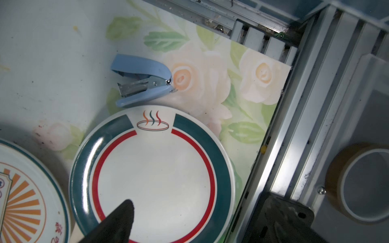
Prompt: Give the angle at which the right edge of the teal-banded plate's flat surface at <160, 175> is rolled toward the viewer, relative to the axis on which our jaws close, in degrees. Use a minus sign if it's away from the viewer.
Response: -1

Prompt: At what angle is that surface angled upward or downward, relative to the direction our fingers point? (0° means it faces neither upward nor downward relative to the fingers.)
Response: 20 deg up.

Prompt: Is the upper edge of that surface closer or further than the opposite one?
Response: Closer.

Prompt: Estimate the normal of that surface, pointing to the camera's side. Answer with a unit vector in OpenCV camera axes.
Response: [0.00, 0.08, -1.00]

